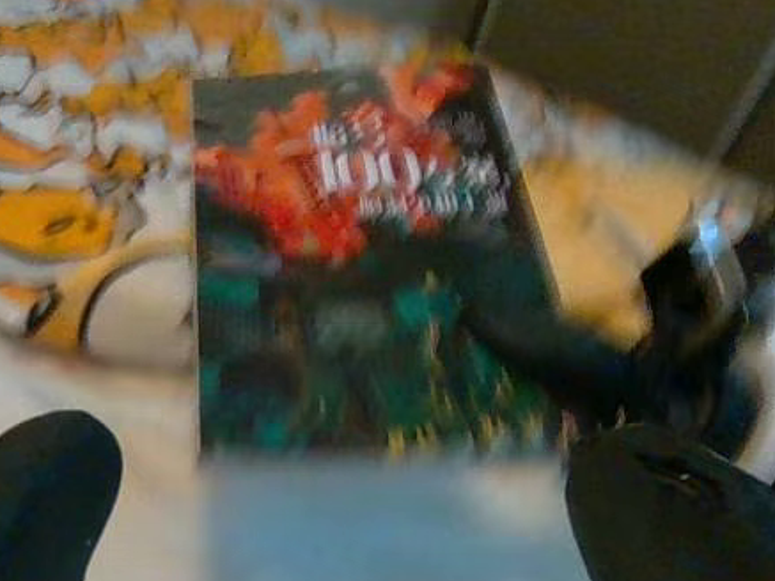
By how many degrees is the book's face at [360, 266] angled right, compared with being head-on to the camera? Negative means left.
5
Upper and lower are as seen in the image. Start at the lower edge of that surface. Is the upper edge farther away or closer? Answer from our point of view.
Farther away
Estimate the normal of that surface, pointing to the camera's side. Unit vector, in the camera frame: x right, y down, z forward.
[0.10, -0.57, -0.82]
